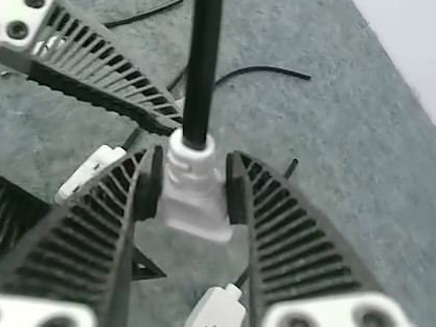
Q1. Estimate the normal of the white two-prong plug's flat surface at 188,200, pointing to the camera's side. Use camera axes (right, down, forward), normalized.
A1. (-0.05, 0.50, -0.87)

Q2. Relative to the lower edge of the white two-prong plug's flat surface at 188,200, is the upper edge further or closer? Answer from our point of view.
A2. closer

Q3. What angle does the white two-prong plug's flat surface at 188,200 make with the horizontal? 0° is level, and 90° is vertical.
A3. 56 degrees

